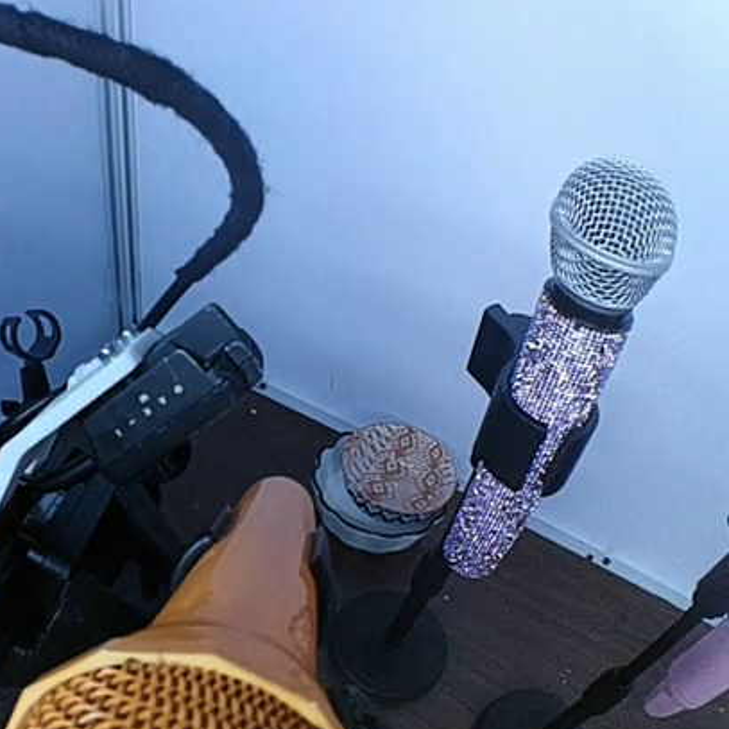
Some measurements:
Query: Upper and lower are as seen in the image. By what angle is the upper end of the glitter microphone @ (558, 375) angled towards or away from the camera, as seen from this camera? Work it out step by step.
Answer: Ends: upper (633, 164); lower (456, 572)
Axis, lower to upper (right, down, forward): (0.15, -0.76, -0.64)
Result: Towards by 40 degrees
